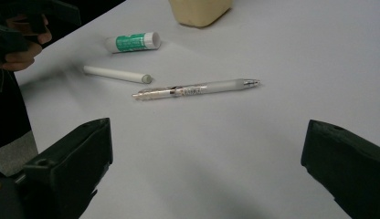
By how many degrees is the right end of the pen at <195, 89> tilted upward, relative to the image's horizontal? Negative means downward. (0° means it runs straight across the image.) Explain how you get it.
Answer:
Ends: right <259, 81>; left <132, 96>
Result: 7
